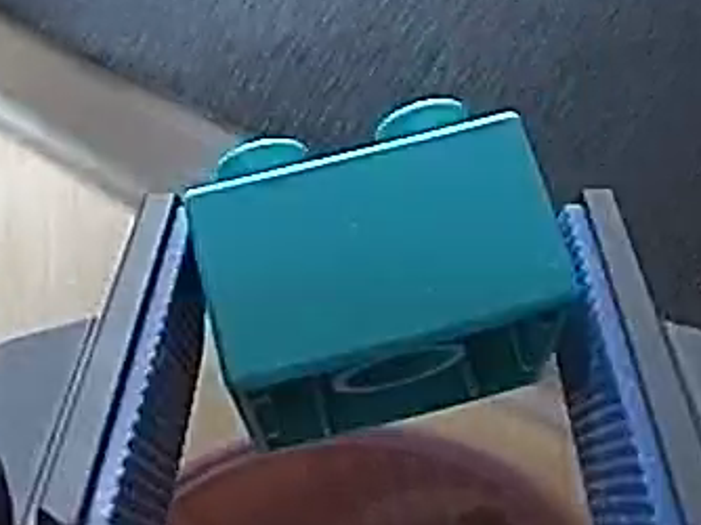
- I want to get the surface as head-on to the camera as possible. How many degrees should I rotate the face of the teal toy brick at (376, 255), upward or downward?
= turn it 19° down
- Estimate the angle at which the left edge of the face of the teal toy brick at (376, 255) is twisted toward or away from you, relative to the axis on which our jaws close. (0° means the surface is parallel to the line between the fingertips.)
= 1° away
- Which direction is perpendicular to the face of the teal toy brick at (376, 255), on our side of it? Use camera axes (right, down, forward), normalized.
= x=-0.03, y=-0.33, z=-0.94
